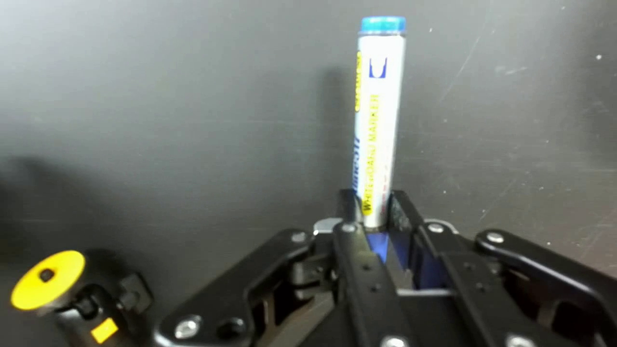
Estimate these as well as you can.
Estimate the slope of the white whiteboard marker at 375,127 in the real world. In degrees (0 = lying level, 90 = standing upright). 7 degrees.
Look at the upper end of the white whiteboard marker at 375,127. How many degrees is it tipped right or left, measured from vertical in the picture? Right by 2 degrees.
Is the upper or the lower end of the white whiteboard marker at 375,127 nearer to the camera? The upper end.
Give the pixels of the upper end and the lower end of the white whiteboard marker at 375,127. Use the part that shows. 380,16 and 371,229
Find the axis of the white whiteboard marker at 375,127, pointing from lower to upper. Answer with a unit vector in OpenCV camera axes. (-0.04, -0.92, -0.40)
